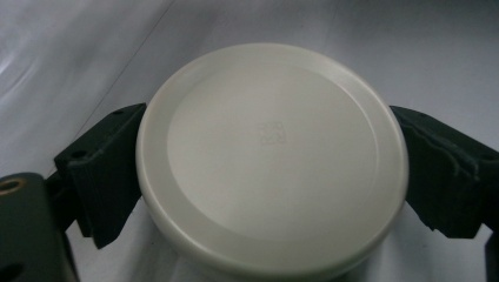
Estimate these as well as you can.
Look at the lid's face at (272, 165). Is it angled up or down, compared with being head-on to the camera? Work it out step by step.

Normal (right, down, forward): x=0.01, y=-0.45, z=-0.89
Result: Up

